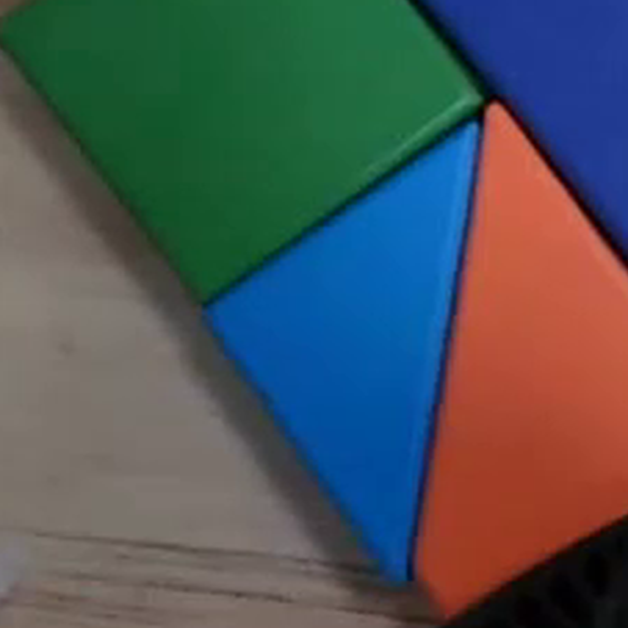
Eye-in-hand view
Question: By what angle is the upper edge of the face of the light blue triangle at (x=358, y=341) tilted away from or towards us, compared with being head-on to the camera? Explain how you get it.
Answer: Normal (right, down, forward): x=-0.26, y=-0.13, z=-0.96
Result: 6° away

